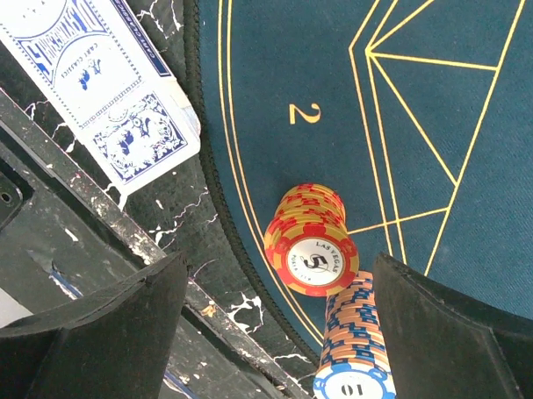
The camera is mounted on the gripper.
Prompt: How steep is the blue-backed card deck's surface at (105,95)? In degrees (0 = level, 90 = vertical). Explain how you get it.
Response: Normal (right, down, forward): [-0.23, 0.40, -0.89]
Up: [-0.23, 0.42, -0.88]
Result: 1°

